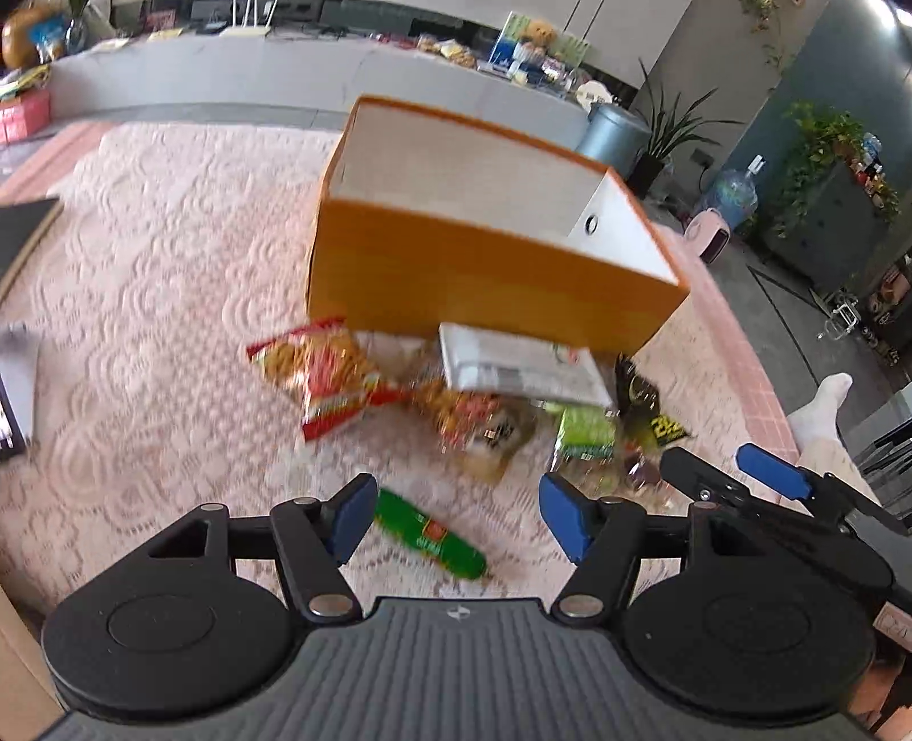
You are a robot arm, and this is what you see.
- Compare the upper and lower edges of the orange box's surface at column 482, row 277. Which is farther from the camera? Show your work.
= Normal (right, down, forward): (0.07, 0.81, -0.58)
Result: The lower edge
